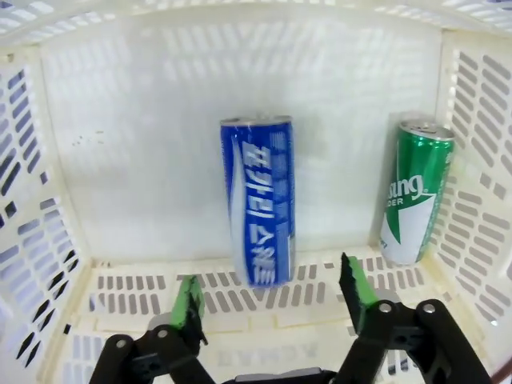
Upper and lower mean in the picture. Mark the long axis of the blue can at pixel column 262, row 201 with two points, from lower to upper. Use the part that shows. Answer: column 266, row 286 and column 258, row 116
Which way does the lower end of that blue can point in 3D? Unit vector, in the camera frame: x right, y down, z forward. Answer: [0.05, 0.91, 0.40]
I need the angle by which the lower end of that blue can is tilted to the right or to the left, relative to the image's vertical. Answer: 3° right
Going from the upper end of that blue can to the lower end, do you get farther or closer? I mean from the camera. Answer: farther
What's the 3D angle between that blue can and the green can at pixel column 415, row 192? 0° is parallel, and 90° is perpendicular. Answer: 2°
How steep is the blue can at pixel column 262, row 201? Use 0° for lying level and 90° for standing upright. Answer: 5°
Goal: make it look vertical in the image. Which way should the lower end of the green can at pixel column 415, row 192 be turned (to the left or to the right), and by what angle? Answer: turn it 11° right
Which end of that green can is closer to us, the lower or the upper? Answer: upper
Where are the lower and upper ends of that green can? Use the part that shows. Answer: column 399, row 263 and column 426, row 120
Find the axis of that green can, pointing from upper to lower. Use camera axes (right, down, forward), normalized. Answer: [0.06, 0.90, 0.43]
